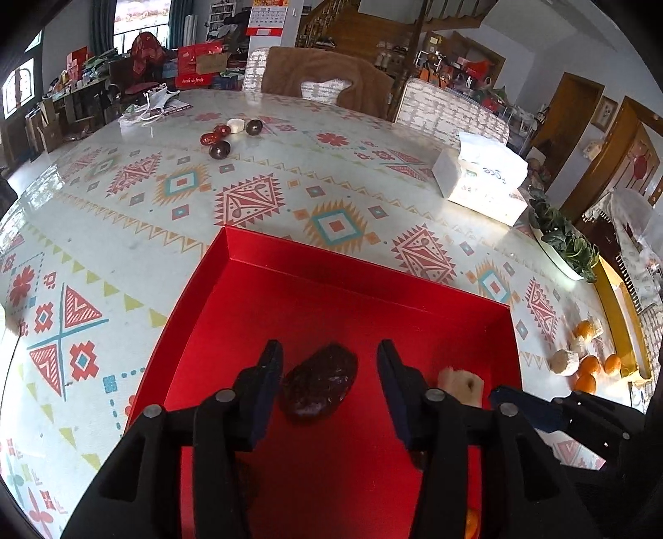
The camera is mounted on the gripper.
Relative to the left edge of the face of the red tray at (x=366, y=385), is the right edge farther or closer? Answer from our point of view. farther
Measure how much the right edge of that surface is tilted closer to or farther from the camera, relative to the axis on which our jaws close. 11 degrees farther
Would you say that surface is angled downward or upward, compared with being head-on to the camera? up
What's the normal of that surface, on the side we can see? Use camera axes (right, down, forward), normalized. [0.21, -0.61, -0.77]
